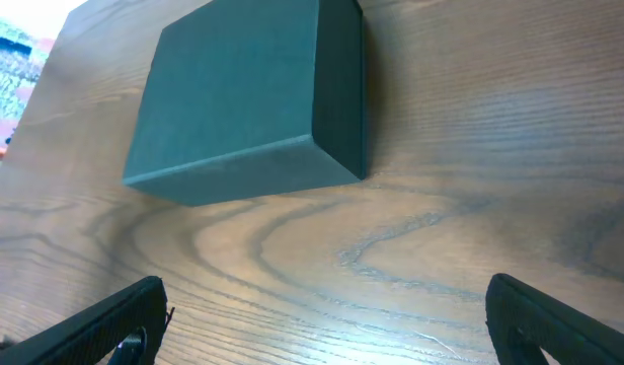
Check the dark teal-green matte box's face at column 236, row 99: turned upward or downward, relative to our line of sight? Up.
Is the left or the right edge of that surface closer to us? Right.
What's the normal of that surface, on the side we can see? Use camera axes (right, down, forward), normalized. [-0.52, -0.30, -0.80]
